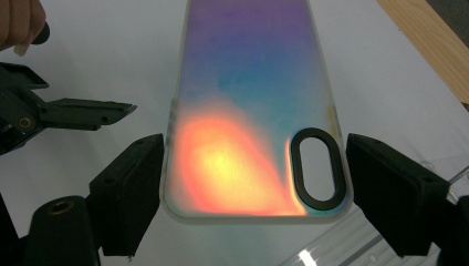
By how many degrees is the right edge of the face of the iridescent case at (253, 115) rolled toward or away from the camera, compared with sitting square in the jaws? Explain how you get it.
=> Normal (right, down, forward): x=-0.01, y=-0.46, z=-0.89
Line between the fingertips: x=1.00, y=0.01, z=0.01
Result: Toward the camera by 1 degree
